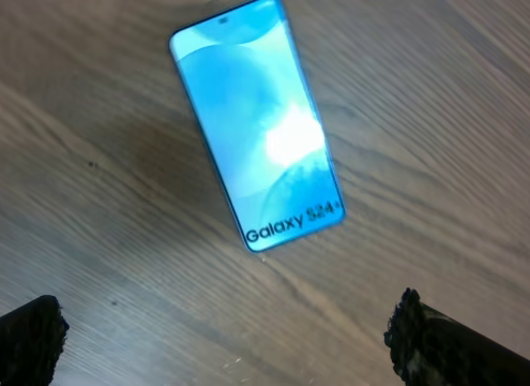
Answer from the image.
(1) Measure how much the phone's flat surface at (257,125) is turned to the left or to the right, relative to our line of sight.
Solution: right by 6 deg
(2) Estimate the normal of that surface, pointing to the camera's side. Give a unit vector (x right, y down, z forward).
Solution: (0.13, 0.22, -0.97)
